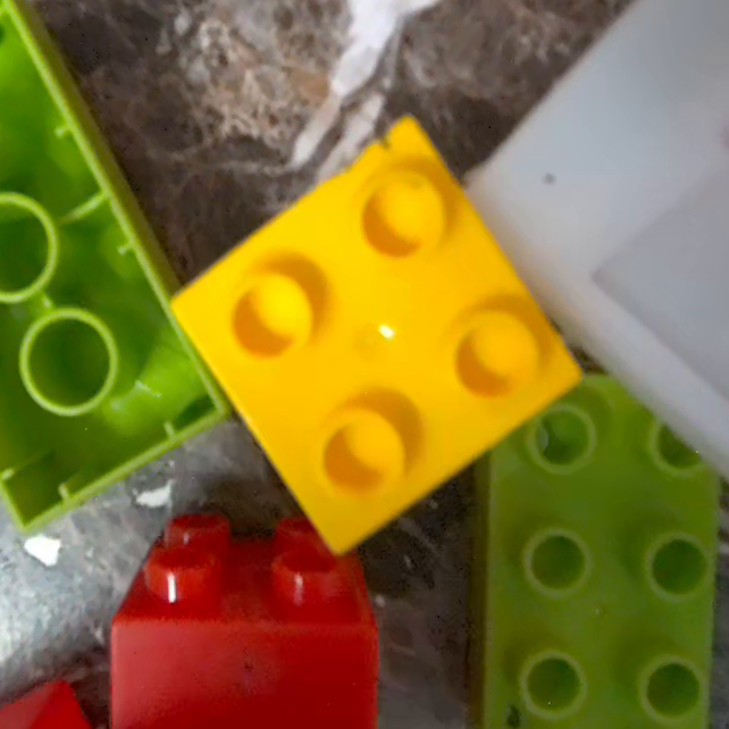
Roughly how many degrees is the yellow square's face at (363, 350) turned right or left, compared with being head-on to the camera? right by 6 deg
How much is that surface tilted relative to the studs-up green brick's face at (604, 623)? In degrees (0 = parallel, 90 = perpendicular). 1 deg
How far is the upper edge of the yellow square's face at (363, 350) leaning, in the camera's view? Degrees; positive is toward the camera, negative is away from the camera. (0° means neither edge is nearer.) 2
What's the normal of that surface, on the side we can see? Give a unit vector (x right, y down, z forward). x=0.10, y=0.06, z=-0.99
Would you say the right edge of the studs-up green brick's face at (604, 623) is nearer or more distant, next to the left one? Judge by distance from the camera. more distant
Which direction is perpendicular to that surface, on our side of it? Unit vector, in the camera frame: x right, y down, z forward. x=0.09, y=0.04, z=-1.00
